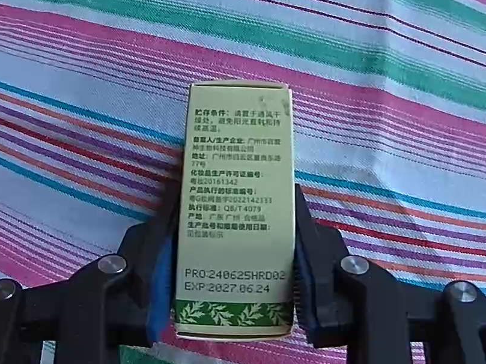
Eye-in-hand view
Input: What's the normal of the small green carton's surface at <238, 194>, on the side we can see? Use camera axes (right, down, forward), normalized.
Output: (0.03, -0.19, -0.98)
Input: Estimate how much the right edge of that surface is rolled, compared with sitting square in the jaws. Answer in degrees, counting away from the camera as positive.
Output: 0
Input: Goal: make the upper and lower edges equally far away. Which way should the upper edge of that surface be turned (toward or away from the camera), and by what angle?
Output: turn it toward the camera by 9°
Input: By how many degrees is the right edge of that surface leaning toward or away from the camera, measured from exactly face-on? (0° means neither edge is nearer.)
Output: away from the camera by 1°
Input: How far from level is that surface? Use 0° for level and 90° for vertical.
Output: 1°
